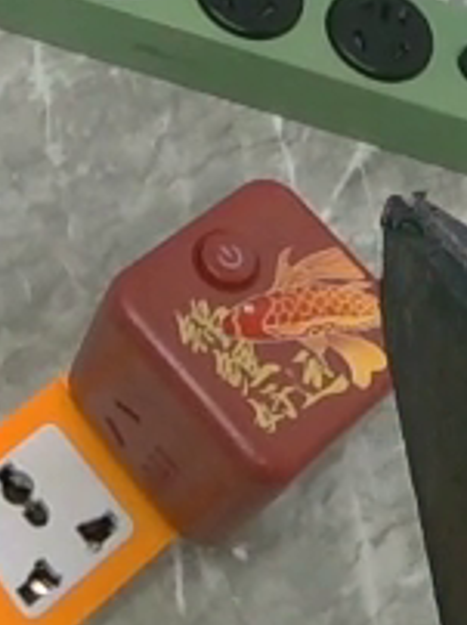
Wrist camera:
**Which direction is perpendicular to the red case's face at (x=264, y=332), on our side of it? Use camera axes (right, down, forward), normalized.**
[0.27, -0.40, -0.88]

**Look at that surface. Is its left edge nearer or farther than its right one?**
nearer

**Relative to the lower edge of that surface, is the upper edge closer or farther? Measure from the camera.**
farther

